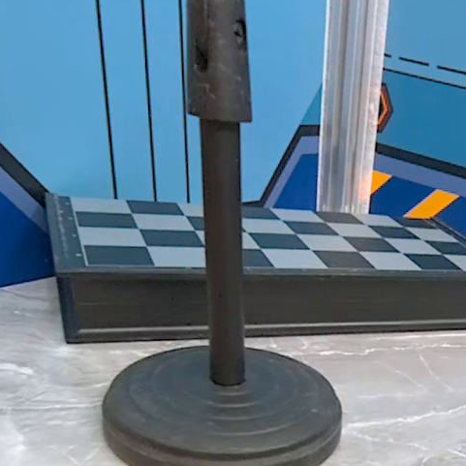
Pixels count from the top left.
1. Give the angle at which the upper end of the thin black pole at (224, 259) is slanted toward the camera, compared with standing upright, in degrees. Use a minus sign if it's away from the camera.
-2
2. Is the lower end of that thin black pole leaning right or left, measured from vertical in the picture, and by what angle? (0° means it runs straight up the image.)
2° right
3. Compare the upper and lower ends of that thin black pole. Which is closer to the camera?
The upper end
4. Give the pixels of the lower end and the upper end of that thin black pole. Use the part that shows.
(229, 386) and (218, 119)
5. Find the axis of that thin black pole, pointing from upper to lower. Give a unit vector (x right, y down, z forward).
(-0.02, 0.97, 0.23)
